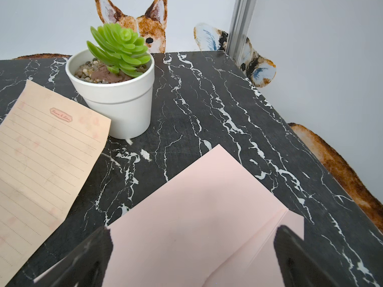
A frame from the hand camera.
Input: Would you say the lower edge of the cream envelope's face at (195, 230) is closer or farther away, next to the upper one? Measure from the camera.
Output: closer
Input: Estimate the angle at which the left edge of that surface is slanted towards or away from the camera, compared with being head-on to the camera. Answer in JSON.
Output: {"direction": "towards", "degrees": 7}
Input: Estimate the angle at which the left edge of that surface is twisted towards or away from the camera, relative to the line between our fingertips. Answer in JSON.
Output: {"direction": "towards", "degrees": 6}
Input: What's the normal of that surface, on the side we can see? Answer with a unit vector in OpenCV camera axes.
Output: (0.09, -0.62, -0.78)
